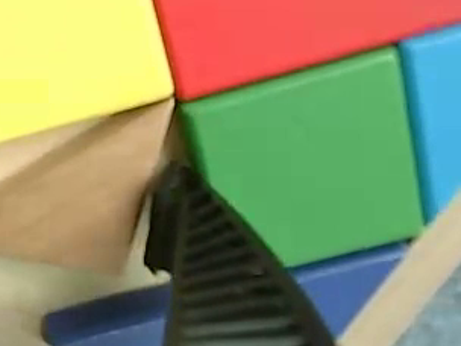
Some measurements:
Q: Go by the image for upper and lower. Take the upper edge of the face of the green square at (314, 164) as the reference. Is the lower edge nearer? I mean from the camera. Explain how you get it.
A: Normal (right, down, forward): (0.26, 0.45, -0.85)
Result: No.
